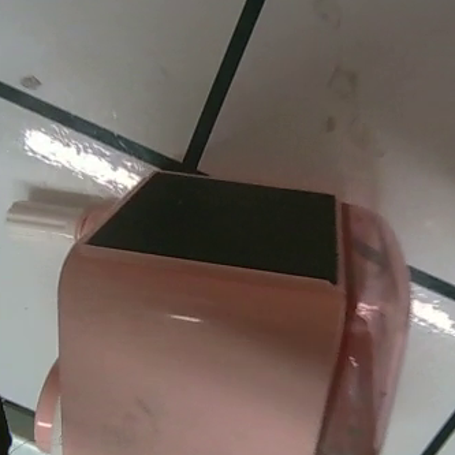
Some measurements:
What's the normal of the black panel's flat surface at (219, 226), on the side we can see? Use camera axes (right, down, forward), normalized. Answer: [0.06, -0.92, -0.40]
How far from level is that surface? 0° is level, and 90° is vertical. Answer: 90 degrees
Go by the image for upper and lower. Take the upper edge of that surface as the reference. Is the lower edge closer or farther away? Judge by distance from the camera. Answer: closer
